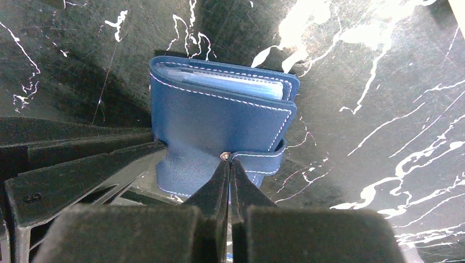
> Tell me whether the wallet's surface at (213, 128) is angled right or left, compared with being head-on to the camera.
left
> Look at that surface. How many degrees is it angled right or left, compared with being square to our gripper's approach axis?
6° left
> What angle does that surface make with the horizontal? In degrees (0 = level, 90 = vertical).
4°
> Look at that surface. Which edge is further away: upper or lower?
the lower edge
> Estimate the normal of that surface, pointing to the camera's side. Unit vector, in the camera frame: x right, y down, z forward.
[-0.09, 0.72, -0.69]
